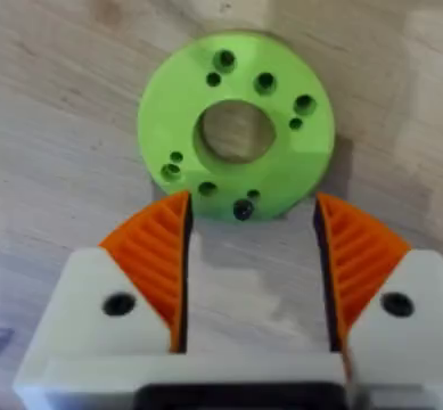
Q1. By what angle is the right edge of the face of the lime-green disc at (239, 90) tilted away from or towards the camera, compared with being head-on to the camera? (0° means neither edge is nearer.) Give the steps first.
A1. Normal (right, down, forward): (-0.06, 0.45, -0.89)
Result: Towards by 1°.

